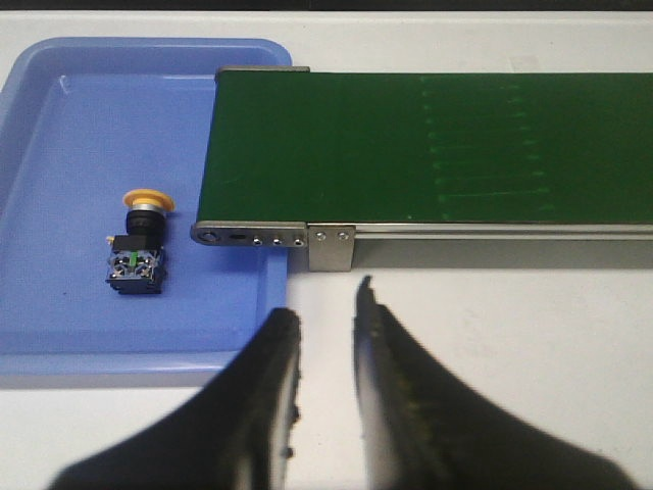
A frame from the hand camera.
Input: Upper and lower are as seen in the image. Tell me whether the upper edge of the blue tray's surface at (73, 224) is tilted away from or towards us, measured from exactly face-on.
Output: away
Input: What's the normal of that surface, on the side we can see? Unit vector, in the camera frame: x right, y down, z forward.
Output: [0.01, -0.48, -0.88]
